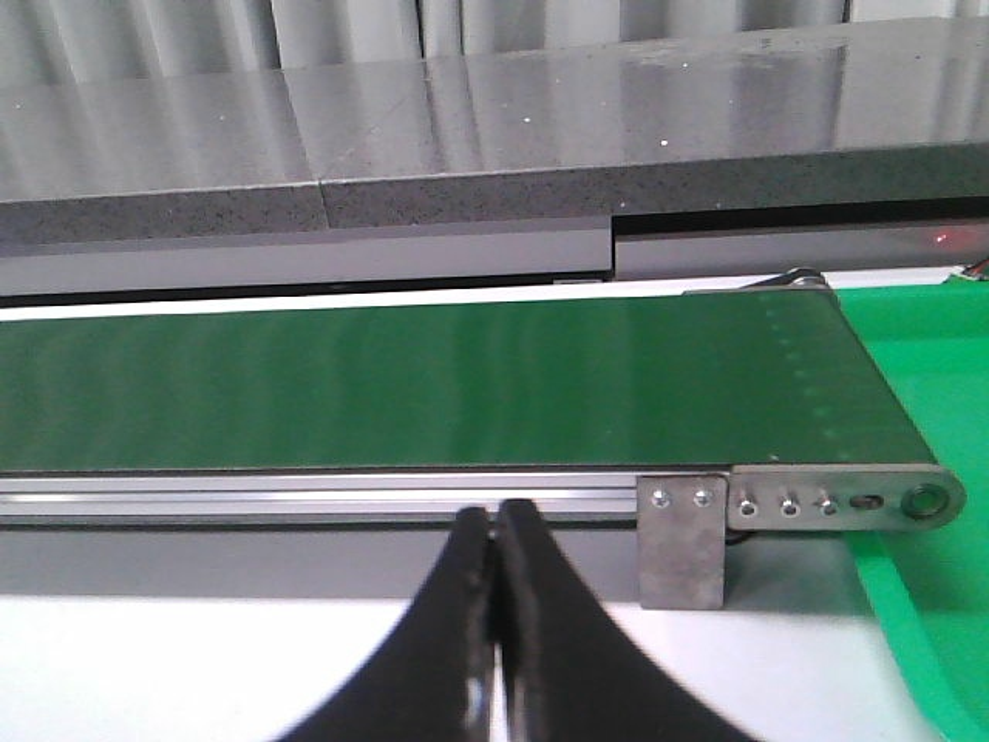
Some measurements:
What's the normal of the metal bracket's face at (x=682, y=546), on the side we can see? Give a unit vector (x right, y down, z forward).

(-0.14, 0.50, -0.86)

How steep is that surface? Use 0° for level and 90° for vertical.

87°

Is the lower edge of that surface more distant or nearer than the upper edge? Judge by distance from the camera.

More distant

